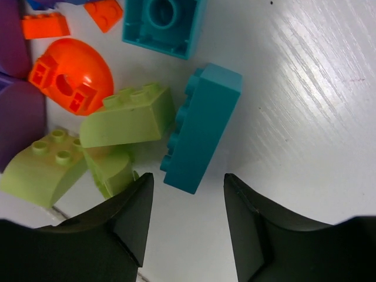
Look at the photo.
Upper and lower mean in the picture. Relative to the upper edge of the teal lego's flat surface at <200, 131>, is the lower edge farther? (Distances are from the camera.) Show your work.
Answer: Normal (right, down, forward): [-0.21, 0.46, -0.86]
Result: yes
